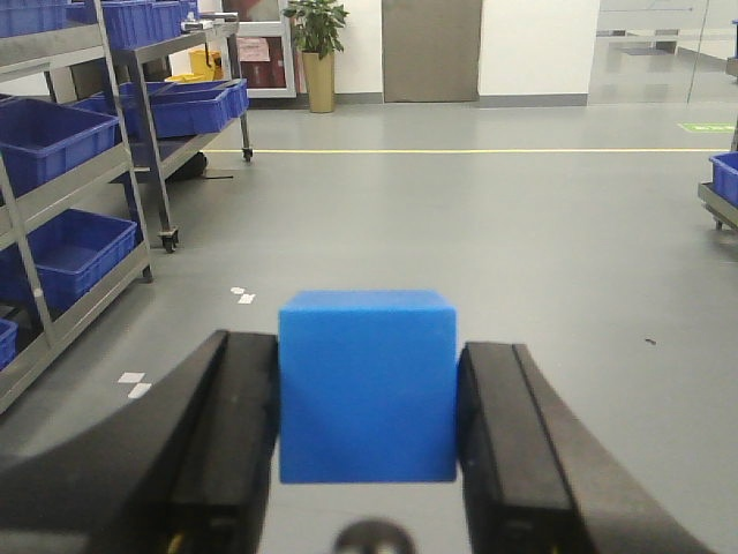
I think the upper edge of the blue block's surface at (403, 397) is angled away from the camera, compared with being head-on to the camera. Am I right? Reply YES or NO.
NO

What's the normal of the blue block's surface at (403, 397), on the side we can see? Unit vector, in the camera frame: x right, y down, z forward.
[0.01, 0.29, -0.96]

